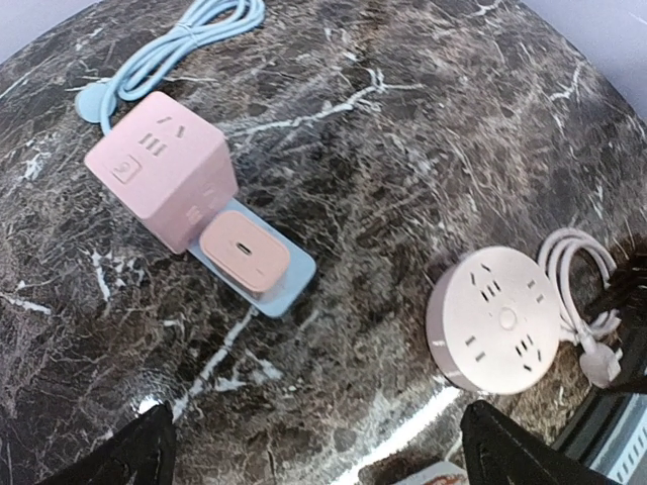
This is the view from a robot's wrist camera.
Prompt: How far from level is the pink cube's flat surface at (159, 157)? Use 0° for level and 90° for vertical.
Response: 1 deg

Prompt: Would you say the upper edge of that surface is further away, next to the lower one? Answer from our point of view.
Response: yes

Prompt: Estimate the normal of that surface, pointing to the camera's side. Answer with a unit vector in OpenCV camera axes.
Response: [0.11, -0.31, -0.94]

